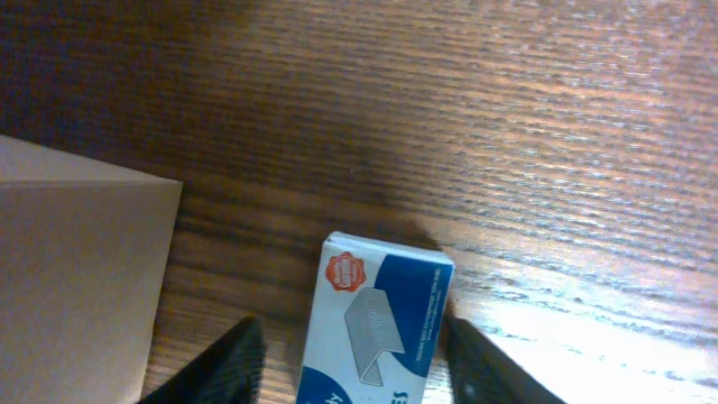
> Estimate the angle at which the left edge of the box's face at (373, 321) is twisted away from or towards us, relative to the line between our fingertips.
Away from us by 4°
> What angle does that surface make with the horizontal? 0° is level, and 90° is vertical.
1°
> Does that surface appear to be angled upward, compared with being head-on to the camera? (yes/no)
No
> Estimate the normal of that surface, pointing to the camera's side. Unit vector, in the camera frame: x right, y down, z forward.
x=-0.07, y=0.08, z=-0.99
